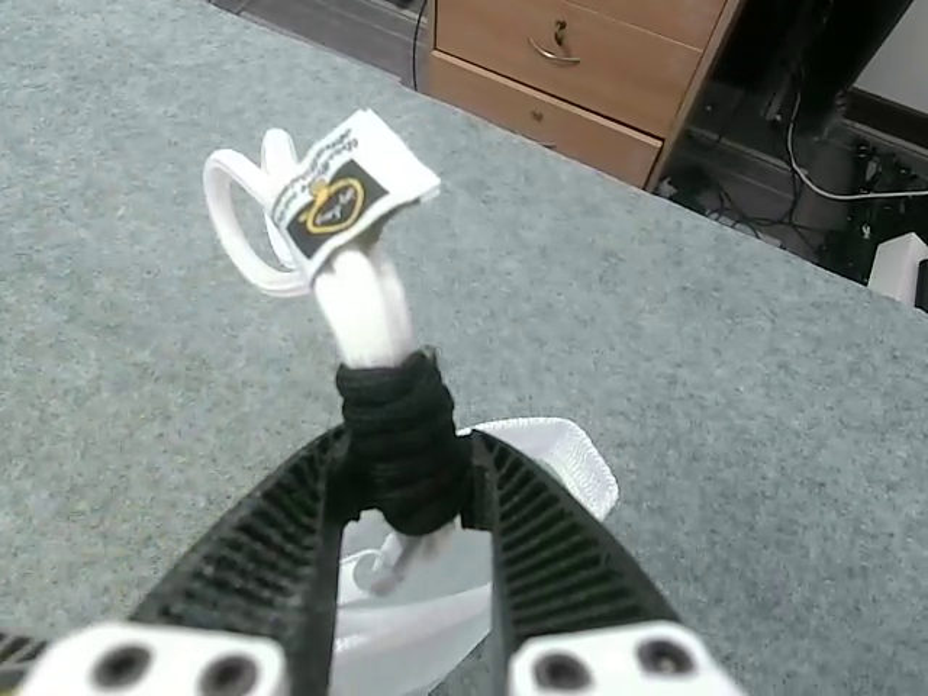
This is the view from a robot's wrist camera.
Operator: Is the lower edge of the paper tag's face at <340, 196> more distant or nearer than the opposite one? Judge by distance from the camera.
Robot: nearer
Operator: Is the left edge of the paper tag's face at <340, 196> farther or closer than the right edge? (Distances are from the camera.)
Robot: farther
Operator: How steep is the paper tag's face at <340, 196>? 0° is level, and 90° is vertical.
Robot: 29 deg
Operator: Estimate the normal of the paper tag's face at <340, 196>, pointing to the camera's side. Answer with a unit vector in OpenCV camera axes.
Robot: x=-0.38, y=-0.18, z=-0.91
